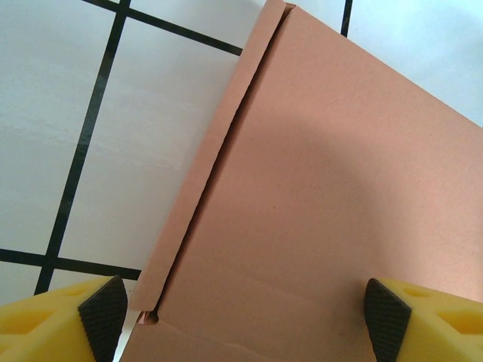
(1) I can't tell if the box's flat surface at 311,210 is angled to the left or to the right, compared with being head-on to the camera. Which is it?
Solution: right
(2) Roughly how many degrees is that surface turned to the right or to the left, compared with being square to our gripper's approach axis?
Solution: right by 18°
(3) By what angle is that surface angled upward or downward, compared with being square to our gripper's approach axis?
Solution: up by 29°
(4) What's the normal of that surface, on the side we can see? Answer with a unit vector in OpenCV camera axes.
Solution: [0.27, -0.05, -0.96]
